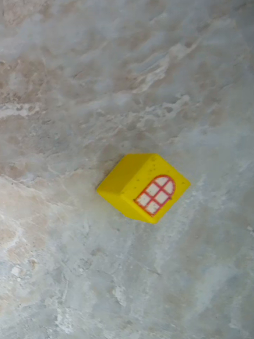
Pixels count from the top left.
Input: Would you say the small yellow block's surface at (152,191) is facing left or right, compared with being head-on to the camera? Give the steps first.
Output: Normal (right, down, forward): [0.64, 0.05, -0.77]
Result: right
